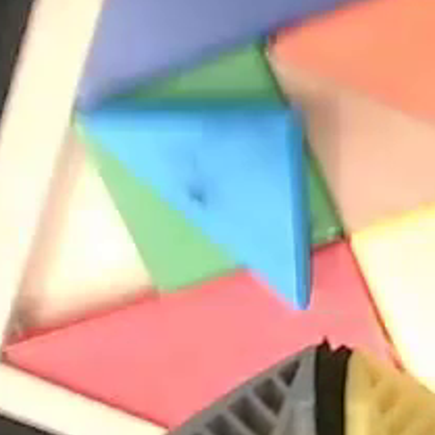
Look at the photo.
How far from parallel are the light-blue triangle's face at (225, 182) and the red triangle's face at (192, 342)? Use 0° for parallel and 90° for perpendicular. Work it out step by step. Normal (right, down, forward): [-0.31, 0.31, -0.90]
Other normal: [-0.21, 0.32, -0.92]
Result: 6 deg.
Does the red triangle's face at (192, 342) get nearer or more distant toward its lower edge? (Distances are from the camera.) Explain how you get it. Normal (right, down, forward): [-0.21, 0.32, -0.92]
Result: More distant.
